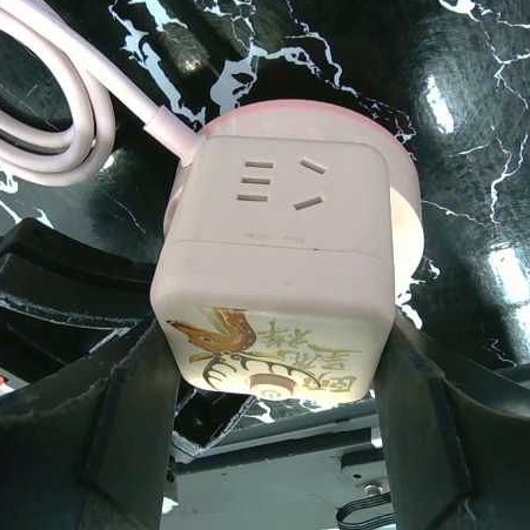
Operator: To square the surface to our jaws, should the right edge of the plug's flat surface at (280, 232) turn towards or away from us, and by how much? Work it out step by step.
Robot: Normal (right, down, forward): [-0.01, -0.53, -0.85]
Line between the fingertips: [1.00, -0.01, -0.04]
Result: Turn it towards us by 1 deg.
